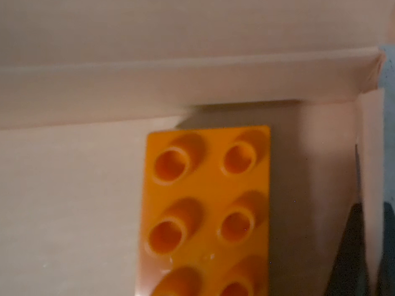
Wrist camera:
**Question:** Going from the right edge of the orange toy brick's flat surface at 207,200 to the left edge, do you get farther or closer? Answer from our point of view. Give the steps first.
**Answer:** Normal (right, down, forward): x=-0.32, y=0.03, z=-0.95
Result: farther

